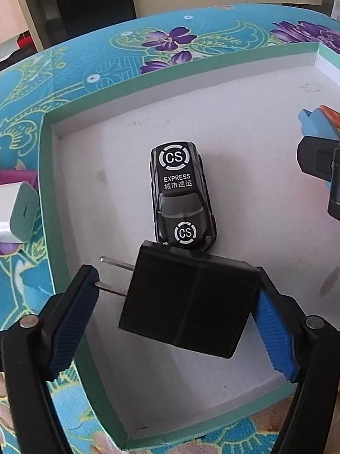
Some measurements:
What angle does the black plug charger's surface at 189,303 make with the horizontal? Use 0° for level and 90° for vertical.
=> 23 deg.
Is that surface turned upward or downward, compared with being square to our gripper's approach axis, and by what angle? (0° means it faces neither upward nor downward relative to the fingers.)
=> Upward by 22 deg.
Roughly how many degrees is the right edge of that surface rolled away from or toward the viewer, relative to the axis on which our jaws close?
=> Toward the viewer by 3 deg.
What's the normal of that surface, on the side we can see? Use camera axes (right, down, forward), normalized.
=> [-0.04, -0.01, -1.00]
